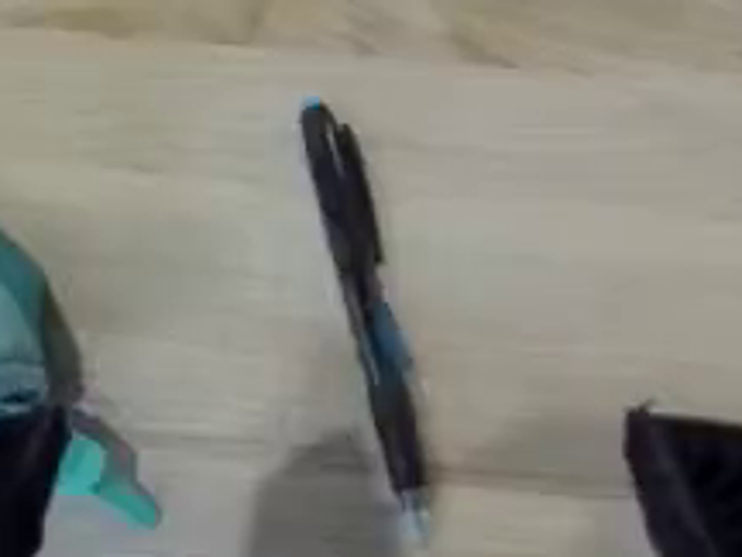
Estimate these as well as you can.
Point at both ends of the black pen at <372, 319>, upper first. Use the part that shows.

<320, 98> and <424, 541>

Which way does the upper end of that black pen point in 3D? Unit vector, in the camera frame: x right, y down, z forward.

(-0.23, -0.96, 0.17)

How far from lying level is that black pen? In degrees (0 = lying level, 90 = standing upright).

0°

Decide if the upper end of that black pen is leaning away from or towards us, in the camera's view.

Away

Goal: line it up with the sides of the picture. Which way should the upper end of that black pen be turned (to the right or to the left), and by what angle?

Turn it right by 13°

